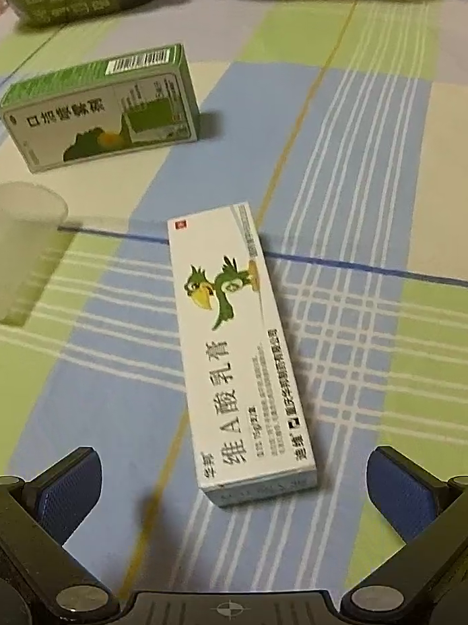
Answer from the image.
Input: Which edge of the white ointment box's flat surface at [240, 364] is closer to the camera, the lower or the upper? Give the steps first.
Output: Normal (right, down, forward): [-0.15, -0.56, -0.82]
Result: the lower edge
